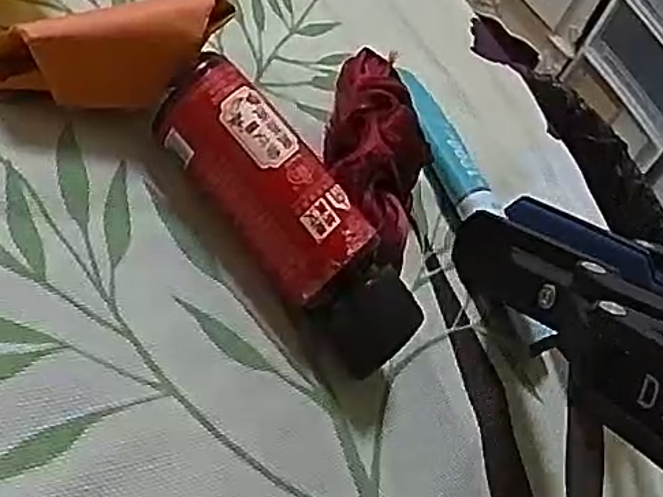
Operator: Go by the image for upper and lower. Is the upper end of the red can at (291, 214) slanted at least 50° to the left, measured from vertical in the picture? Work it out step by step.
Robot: Ends: upper (178, 79); lower (392, 356)
Result: No.
